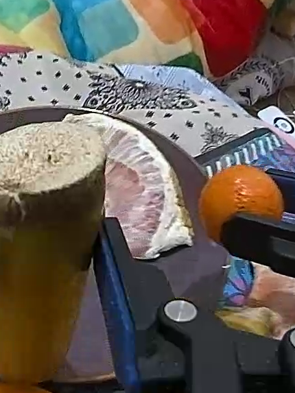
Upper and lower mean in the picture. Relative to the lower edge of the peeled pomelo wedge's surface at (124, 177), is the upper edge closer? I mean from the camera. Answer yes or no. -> no
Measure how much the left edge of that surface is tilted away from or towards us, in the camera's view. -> away by 5°
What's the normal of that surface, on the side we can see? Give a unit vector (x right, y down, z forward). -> x=-0.03, y=-0.43, z=-0.90
